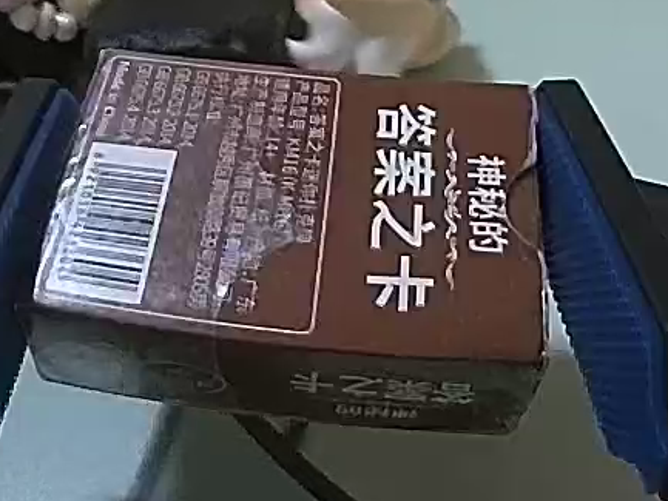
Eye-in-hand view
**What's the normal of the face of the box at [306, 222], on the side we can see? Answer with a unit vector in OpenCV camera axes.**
x=0.05, y=-0.50, z=-0.86

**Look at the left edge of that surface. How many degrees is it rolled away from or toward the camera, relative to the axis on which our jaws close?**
0°

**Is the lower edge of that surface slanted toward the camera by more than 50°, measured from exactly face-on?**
no

